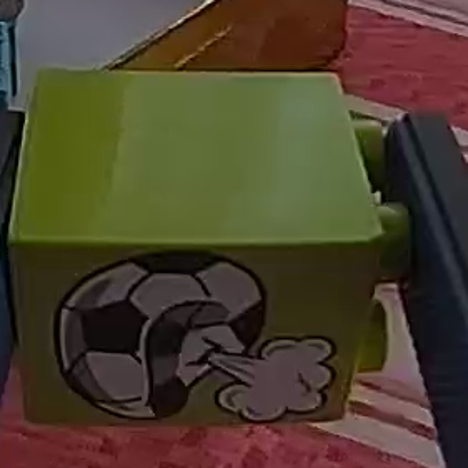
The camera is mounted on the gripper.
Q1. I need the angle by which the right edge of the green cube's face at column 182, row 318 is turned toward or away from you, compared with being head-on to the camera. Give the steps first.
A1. Normal (right, down, forward): (0.08, 0.57, -0.82)
Result: Away by 3°.

